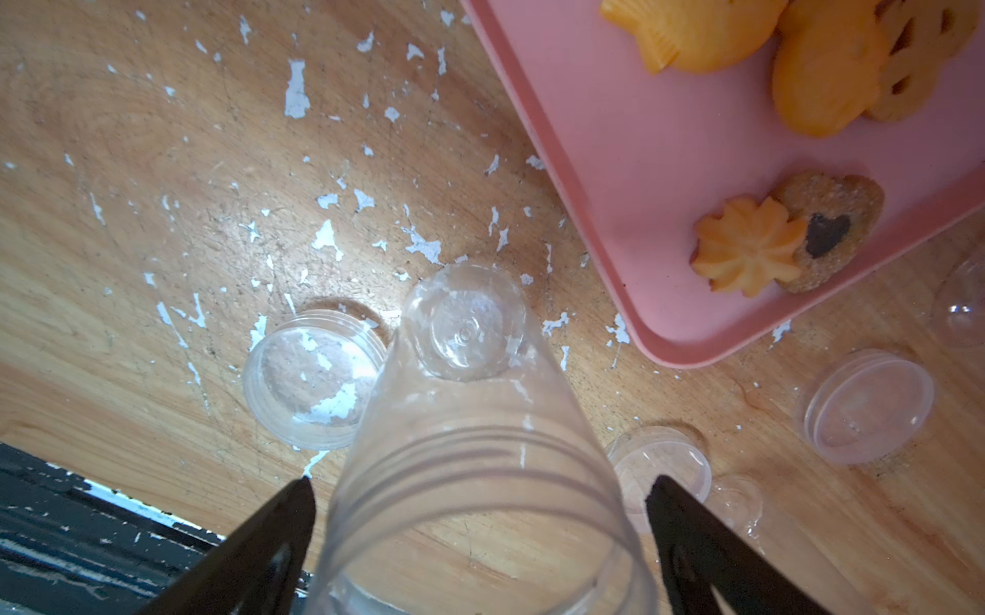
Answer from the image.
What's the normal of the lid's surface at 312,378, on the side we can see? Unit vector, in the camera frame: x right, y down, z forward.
[0.08, 0.36, -0.93]
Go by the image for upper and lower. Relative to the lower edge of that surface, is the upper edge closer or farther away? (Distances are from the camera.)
Closer.
